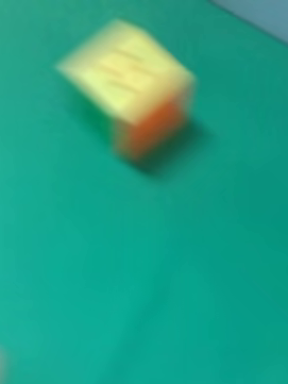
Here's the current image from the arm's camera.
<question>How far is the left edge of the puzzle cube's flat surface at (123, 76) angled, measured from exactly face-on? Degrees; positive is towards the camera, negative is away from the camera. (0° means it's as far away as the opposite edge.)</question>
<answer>0</answer>
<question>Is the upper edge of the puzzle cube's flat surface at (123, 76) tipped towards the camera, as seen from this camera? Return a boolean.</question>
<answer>false</answer>
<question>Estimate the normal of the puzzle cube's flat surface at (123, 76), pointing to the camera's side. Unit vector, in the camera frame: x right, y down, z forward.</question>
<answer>(0.02, -0.44, -0.90)</answer>
